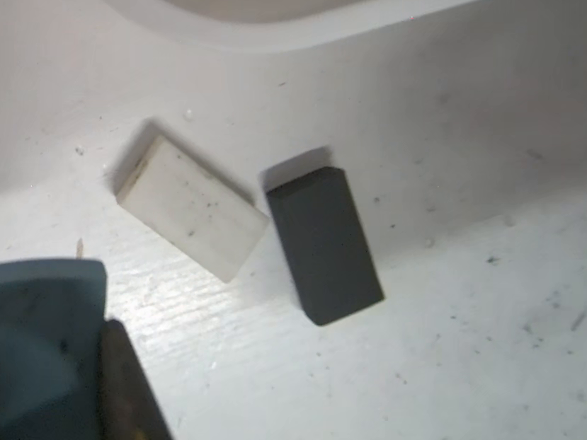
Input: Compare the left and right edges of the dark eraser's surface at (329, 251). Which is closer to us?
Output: left
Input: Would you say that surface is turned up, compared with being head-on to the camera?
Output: nope
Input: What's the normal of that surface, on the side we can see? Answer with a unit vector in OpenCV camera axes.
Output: [0.49, 0.29, -0.82]
